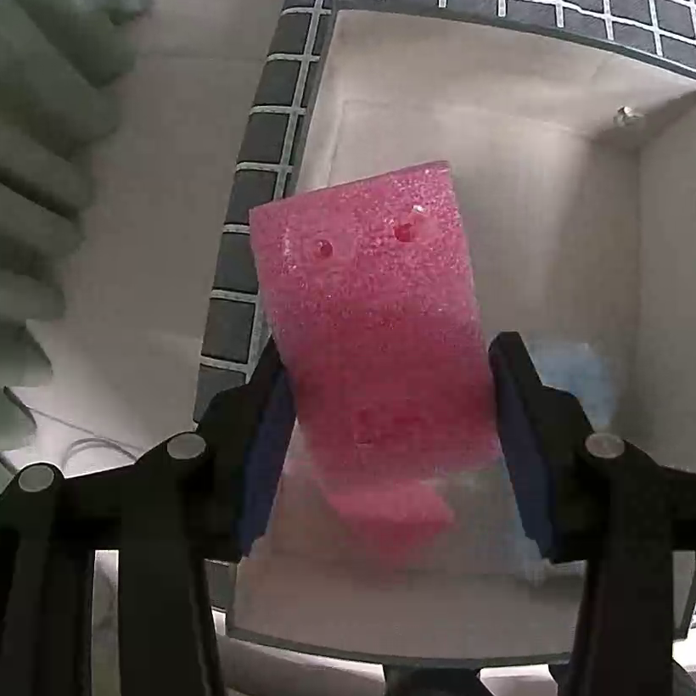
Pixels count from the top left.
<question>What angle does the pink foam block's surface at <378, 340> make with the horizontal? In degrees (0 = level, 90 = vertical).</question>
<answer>18°</answer>
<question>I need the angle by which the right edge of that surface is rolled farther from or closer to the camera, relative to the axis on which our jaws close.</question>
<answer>farther from the camera by 5°</answer>
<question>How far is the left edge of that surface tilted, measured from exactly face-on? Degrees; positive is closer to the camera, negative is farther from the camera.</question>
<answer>4</answer>
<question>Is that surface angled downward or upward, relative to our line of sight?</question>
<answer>downward</answer>
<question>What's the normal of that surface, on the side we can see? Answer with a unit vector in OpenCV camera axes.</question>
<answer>(0.02, 0.30, -0.95)</answer>
